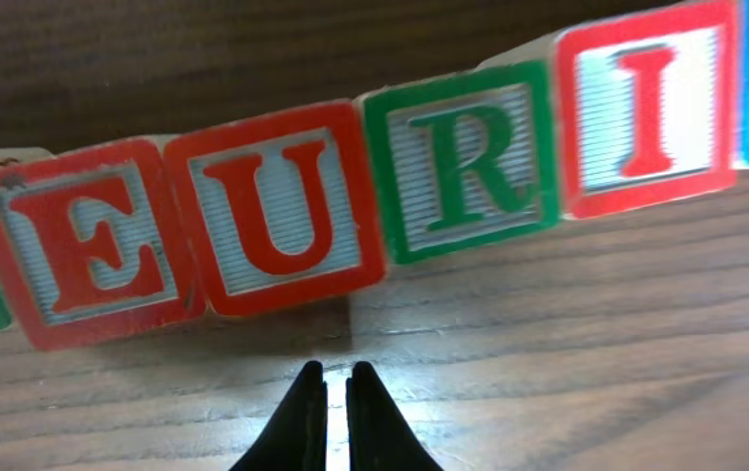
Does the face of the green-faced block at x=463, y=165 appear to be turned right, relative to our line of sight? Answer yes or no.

Yes.

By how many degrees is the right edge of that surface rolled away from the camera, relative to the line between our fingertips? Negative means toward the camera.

4

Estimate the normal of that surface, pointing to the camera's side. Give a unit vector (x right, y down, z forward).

x=0.16, y=0.24, z=-0.96

